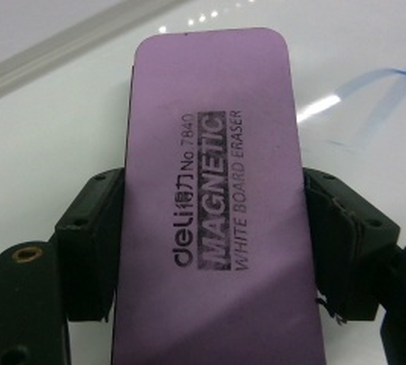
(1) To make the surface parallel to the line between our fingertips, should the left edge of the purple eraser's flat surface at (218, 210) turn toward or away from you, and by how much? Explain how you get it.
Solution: Normal (right, down, forward): x=0.00, y=-0.31, z=-0.95
Line between the fingertips: x=1.00, y=0.00, z=0.07
Result: Turn it toward me by 4°
